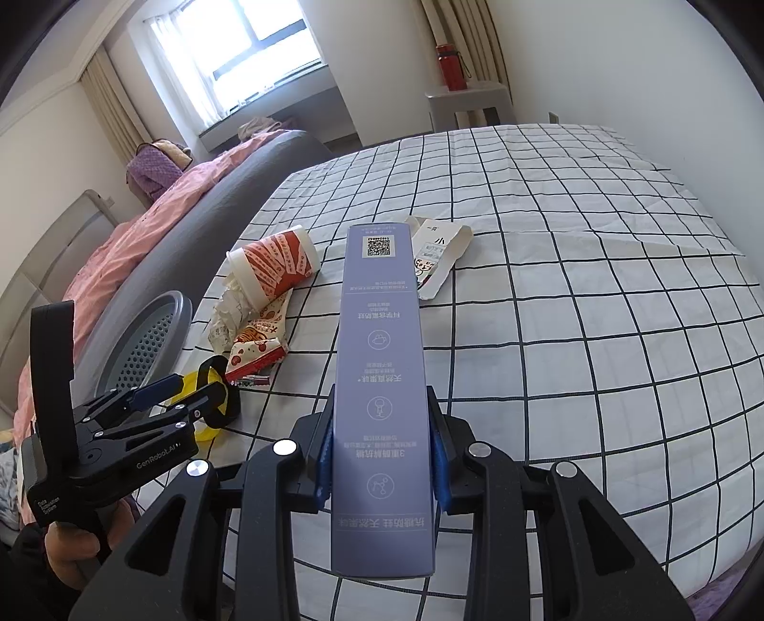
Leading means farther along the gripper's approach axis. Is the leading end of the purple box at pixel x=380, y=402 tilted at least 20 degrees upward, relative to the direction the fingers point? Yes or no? yes
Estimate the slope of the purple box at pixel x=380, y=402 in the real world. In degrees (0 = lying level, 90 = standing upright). 8 degrees
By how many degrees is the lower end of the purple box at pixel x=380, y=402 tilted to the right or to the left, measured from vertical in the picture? 1 degree right
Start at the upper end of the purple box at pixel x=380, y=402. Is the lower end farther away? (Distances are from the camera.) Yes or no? no
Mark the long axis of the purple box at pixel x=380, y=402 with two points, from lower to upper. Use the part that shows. x=382, y=578 and x=379, y=223
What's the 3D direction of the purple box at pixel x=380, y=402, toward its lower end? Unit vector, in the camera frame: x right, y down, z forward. x=0.01, y=0.83, z=-0.55
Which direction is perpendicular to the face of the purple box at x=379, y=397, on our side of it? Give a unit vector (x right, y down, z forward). x=-0.03, y=-0.55, z=-0.83
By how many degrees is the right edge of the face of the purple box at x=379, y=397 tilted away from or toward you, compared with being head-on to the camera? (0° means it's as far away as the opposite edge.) 2 degrees toward
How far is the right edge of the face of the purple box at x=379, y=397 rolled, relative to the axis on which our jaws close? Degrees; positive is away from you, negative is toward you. -2
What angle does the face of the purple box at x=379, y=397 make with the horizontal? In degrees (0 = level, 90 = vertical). 18 degrees
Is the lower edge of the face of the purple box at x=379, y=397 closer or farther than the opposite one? closer
